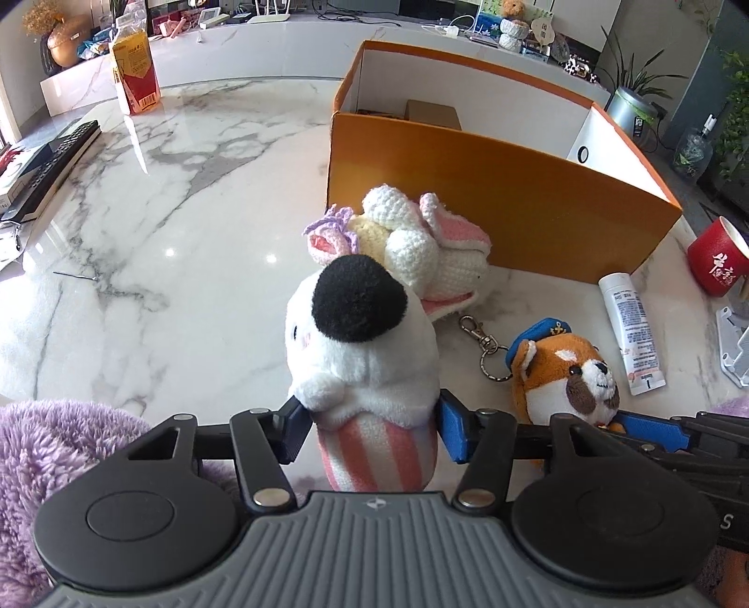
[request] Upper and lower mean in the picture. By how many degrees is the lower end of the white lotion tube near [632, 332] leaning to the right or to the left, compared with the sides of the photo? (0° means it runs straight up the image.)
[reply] Right by 18°.
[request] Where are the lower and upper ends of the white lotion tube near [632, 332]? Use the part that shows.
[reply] [649, 392] and [611, 273]
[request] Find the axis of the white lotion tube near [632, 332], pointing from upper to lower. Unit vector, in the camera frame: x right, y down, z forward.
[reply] [0.17, 0.91, -0.37]
